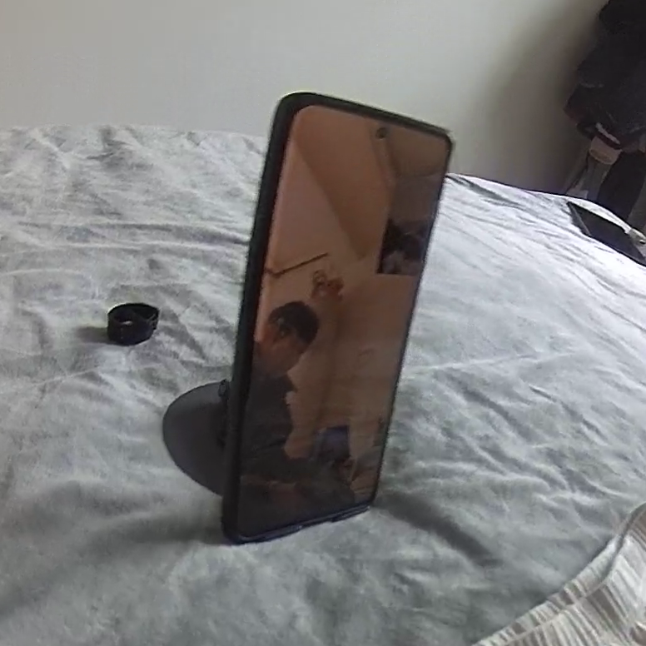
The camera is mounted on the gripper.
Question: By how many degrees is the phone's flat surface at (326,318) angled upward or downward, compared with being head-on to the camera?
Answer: down by 18 degrees

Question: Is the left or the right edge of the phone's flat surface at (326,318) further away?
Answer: right

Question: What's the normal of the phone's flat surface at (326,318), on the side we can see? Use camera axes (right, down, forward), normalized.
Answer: x=0.57, y=0.26, z=-0.78

